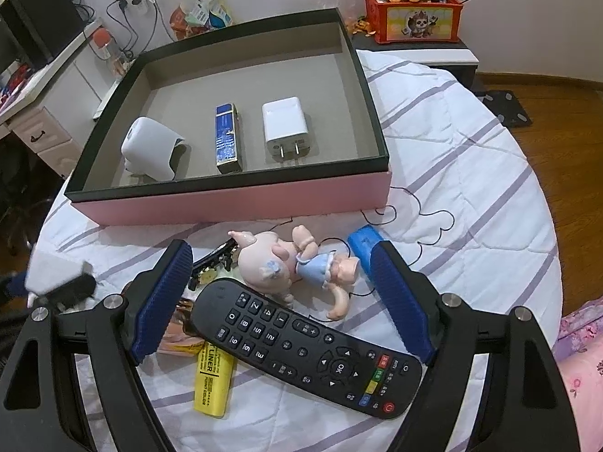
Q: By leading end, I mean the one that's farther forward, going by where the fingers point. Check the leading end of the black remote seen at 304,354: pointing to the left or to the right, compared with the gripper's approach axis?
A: Left
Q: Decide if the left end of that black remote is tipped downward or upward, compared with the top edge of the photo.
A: Up
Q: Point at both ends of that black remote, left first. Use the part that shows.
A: 198,295 and 416,393
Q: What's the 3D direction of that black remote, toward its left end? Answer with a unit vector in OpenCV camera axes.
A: [-0.90, -0.41, 0.17]
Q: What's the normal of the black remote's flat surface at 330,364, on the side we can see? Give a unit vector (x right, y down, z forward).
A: [0.01, -0.38, -0.93]
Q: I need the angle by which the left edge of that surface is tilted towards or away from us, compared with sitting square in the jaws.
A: 4° away
